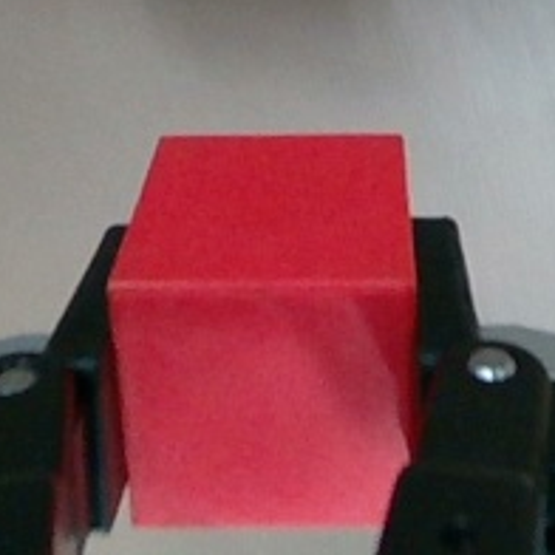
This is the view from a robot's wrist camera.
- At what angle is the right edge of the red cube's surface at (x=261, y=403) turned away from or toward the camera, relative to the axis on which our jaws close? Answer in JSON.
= {"direction": "none", "degrees": 0}
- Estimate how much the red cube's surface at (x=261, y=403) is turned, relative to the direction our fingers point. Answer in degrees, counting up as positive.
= -2
